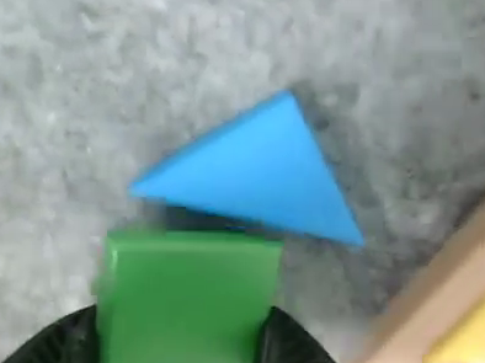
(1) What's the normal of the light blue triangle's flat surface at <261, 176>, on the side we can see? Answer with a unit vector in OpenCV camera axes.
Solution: x=0.11, y=0.32, z=-0.94
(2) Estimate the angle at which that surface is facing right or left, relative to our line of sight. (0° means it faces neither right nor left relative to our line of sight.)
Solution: 9° right
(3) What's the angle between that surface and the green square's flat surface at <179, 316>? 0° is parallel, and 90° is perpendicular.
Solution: 13°
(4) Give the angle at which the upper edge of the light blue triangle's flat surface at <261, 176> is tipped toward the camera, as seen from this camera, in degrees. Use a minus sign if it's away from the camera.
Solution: 19
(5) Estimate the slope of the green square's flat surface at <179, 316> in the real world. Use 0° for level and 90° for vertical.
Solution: 14°
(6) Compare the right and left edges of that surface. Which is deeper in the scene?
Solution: right
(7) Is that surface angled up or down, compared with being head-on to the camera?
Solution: down
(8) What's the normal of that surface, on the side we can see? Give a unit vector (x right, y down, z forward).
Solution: x=0.31, y=0.23, z=-0.92
